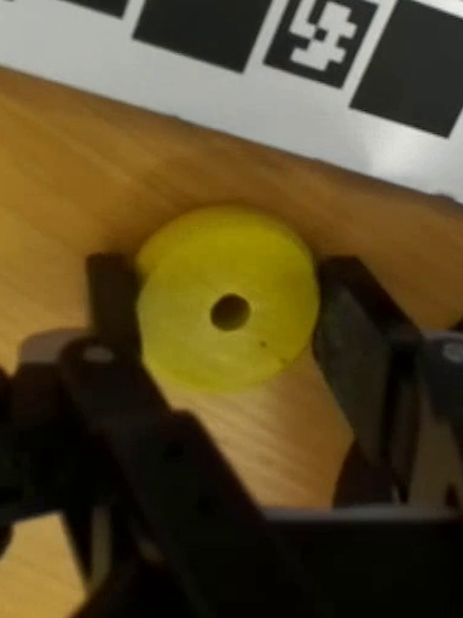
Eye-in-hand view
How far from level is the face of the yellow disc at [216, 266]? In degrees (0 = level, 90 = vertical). 3°
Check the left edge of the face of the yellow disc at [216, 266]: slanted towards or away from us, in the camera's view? towards
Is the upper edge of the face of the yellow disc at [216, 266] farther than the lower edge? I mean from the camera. no
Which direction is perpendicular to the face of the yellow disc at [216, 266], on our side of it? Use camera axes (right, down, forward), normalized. (0.20, 0.43, -0.88)
